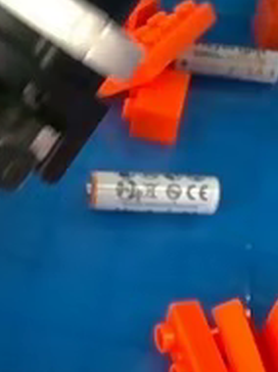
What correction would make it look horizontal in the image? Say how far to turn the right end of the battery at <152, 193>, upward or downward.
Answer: turn it 3 deg upward
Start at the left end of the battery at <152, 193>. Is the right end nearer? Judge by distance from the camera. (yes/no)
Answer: no
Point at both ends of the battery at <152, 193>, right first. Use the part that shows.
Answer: <218, 196> and <86, 189>
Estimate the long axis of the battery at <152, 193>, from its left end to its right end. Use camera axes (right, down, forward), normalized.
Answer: [0.98, 0.06, 0.21]
